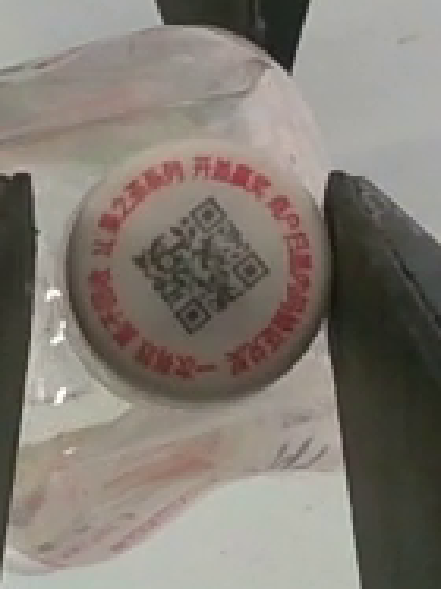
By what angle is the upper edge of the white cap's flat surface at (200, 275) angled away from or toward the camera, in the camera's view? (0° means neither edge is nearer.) Away by 1°.
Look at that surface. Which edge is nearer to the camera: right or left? Left.
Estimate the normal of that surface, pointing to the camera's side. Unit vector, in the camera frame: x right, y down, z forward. (0.20, -0.01, -0.98)
